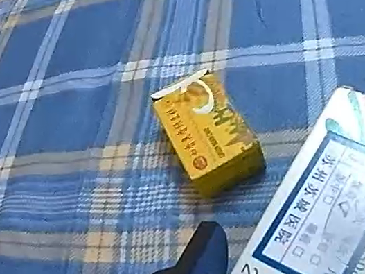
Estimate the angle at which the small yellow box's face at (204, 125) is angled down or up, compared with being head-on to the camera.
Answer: up by 34°
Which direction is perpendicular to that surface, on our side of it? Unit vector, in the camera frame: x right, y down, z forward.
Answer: x=-0.29, y=-0.52, z=-0.80
